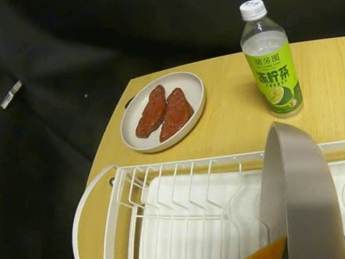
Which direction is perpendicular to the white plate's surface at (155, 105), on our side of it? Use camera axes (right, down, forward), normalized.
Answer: (-0.54, -0.53, -0.65)
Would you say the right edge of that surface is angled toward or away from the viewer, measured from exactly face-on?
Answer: Toward the viewer.
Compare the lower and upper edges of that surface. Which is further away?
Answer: The upper edge.
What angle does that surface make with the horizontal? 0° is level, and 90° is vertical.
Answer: 2 degrees.
